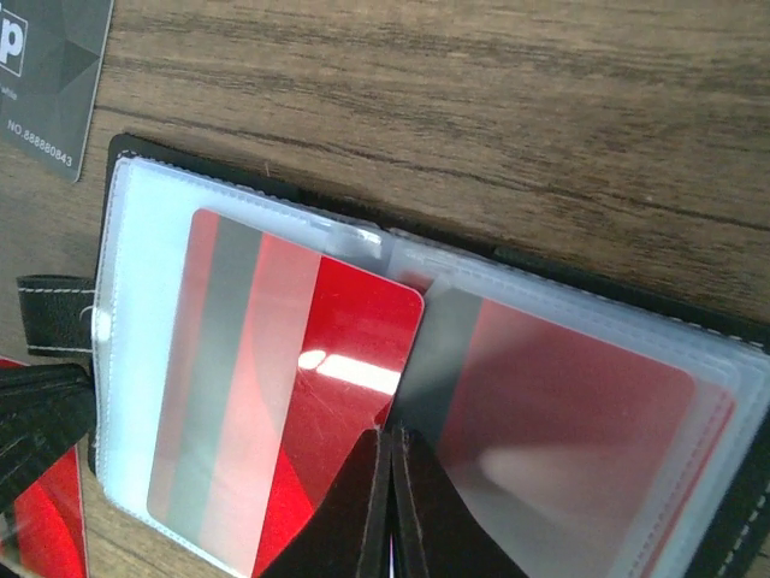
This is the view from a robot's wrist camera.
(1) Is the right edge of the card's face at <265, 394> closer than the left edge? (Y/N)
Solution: Y
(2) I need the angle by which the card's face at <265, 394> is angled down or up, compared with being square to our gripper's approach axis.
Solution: Up by 13 deg.
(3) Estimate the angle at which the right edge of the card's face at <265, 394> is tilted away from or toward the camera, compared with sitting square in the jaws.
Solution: Toward by 20 deg.
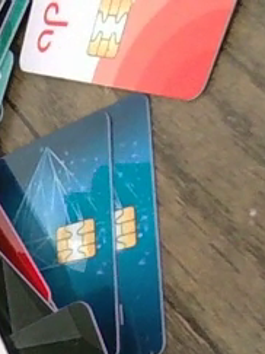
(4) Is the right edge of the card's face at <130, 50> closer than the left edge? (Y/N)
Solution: Y
